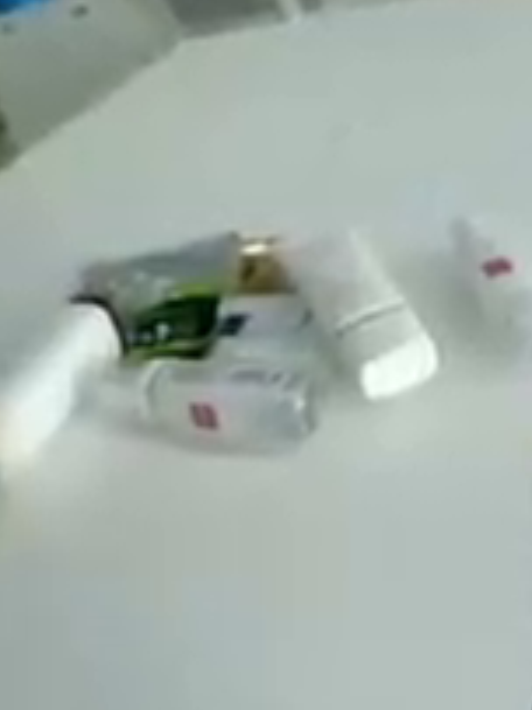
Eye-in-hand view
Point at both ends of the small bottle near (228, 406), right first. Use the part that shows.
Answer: (317, 415) and (139, 393)
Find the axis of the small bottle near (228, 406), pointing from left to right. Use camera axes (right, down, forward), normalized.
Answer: x=0.89, y=0.08, z=-0.45
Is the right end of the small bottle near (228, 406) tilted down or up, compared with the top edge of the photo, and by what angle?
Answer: 7 degrees down.
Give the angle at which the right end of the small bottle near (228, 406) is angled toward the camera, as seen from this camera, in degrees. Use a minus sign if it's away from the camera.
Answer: 29
